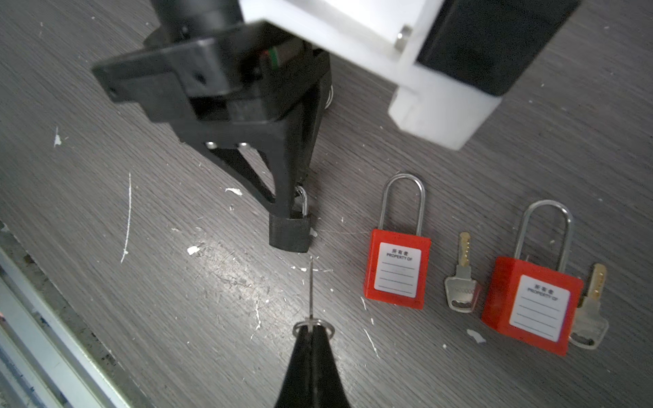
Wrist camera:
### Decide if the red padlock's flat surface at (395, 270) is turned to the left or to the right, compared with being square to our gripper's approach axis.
to the left

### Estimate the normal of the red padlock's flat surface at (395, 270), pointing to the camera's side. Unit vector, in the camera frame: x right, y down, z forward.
x=-0.09, y=-0.10, z=-0.99

